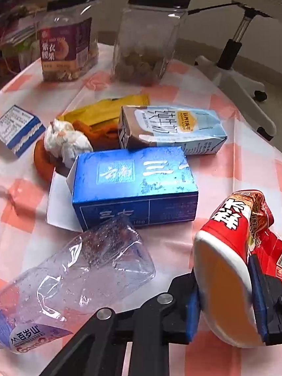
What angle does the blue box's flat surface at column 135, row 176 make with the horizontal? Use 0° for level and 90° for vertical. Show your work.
Normal (right, down, forward): x=0.02, y=-0.58, z=-0.82
Up: x=0.01, y=-0.51, z=-0.86
Result: 4°
